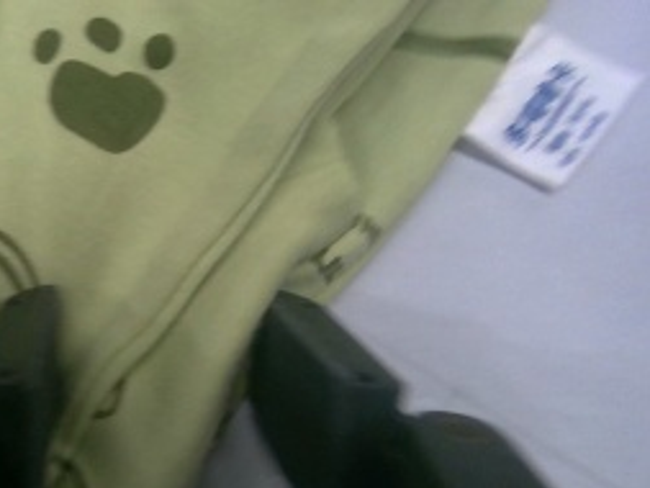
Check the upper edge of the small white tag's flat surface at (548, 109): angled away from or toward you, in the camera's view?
Away from me
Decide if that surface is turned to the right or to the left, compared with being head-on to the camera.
To the right
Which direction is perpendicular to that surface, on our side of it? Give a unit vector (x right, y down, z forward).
x=0.19, y=-0.22, z=-0.96
